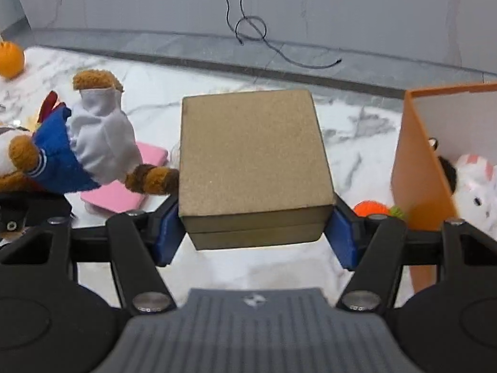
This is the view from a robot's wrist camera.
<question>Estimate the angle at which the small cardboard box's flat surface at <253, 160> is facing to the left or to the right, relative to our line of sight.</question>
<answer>to the left by 1°</answer>
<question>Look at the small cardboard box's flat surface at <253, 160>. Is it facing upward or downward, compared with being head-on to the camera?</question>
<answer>upward</answer>
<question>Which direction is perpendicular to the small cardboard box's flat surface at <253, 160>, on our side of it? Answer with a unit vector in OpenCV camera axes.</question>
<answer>(-0.03, -0.44, -0.90)</answer>
